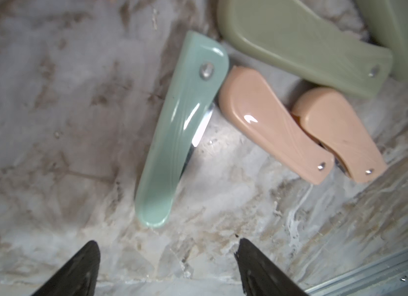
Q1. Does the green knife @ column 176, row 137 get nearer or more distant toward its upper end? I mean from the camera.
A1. Nearer.

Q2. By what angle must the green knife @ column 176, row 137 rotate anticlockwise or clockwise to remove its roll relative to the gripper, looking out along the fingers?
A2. Turn it 20° anticlockwise.

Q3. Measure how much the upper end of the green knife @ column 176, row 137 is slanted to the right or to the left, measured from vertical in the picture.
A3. 21° right.

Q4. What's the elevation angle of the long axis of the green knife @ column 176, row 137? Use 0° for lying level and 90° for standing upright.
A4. 1°.

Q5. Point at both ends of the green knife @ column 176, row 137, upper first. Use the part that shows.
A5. column 213, row 39 and column 143, row 224

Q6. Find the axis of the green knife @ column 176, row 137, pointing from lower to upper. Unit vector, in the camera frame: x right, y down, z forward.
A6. x=0.41, y=-0.86, z=-0.29

